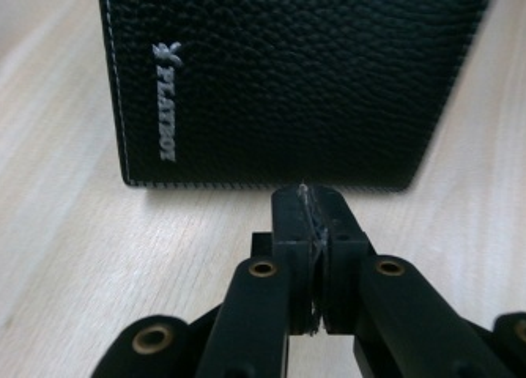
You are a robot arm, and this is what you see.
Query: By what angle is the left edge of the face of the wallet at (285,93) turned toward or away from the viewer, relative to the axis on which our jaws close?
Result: Toward by 6 deg.
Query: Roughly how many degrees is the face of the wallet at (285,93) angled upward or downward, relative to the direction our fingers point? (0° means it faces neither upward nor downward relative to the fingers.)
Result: Down by 14 deg.
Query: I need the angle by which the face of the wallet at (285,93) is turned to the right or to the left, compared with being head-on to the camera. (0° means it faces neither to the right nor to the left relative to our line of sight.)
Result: Right by 7 deg.
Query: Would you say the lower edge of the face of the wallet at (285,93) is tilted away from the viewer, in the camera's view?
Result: Yes.
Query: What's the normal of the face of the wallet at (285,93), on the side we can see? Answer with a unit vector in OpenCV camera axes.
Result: [0.07, 0.52, -0.85]
